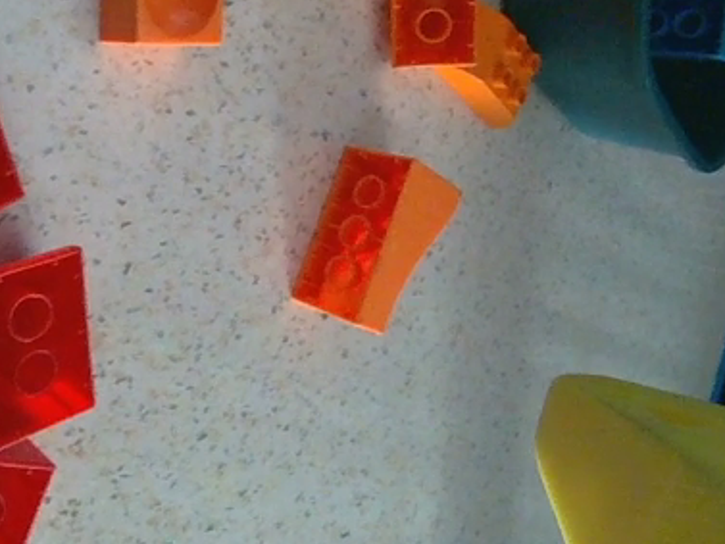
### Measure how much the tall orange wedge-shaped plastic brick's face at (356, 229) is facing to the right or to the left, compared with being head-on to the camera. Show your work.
Normal (right, down, forward): x=-0.49, y=-0.24, z=-0.84
Result: 31 deg left

